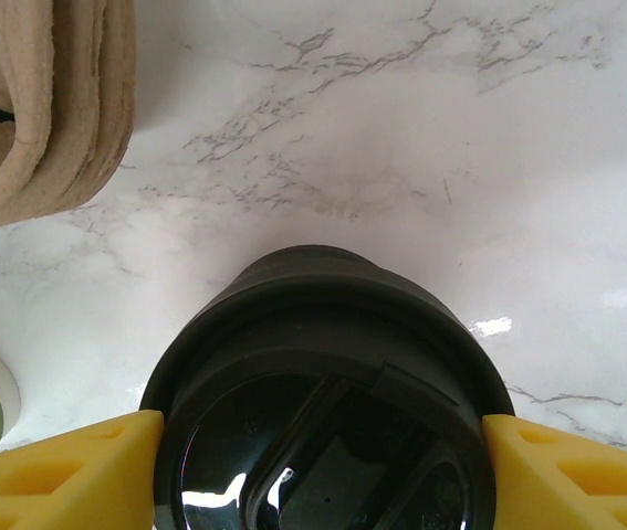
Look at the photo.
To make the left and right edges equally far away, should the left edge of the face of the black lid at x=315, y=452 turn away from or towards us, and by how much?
turn it towards us by 5°
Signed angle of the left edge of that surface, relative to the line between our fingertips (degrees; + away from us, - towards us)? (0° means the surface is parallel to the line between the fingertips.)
3
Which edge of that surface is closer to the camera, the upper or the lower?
upper
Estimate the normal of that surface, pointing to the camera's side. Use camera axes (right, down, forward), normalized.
(-0.08, 0.21, -0.98)
